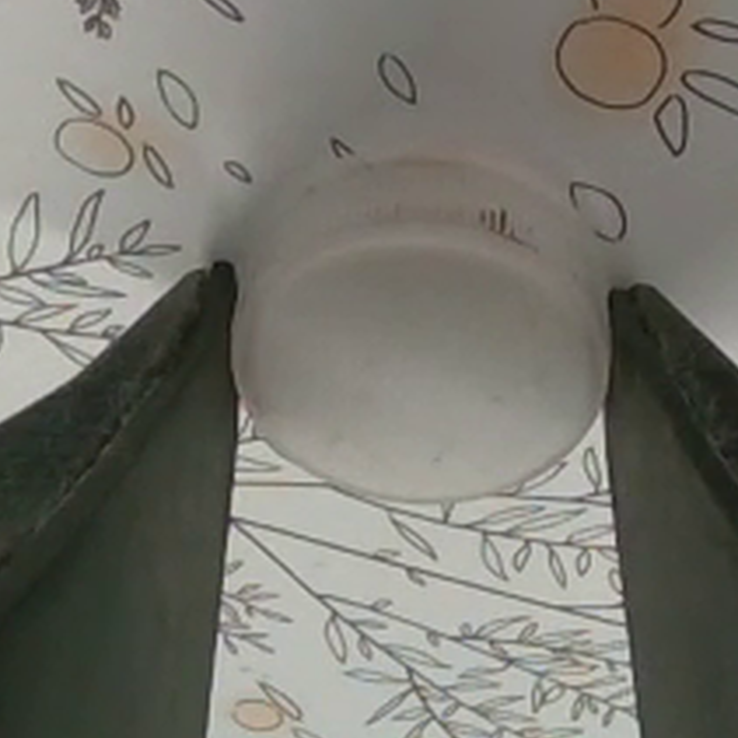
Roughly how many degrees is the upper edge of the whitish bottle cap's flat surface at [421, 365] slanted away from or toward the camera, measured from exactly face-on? toward by 40°
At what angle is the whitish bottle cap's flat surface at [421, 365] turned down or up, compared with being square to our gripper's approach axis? up by 20°
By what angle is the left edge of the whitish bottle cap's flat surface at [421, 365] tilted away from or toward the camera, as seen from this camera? away by 1°
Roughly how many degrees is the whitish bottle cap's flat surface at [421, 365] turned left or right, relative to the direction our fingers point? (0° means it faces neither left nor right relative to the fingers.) 0°
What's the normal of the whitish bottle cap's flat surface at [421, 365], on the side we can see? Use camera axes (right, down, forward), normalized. (-0.05, 0.64, -0.76)
